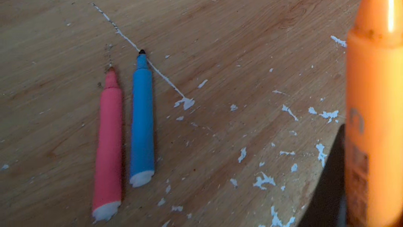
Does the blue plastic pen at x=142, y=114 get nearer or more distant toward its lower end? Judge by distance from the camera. nearer
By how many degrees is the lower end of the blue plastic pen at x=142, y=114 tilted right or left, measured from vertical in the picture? 0 deg
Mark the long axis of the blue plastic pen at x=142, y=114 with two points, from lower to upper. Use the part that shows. x=142, y=186 and x=142, y=49
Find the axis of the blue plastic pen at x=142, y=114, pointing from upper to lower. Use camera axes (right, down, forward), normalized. (0.20, 0.88, -0.43)
